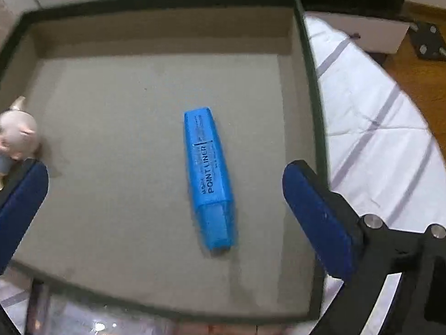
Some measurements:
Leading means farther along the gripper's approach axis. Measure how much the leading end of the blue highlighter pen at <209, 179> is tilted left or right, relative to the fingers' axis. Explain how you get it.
Ends: upper <196, 108>; lower <221, 249>
Axis, lower to upper (right, down, forward): [-0.20, -0.92, 0.33]
Fingers: [-0.19, -0.53, 0.83]
Result: Left by 7°
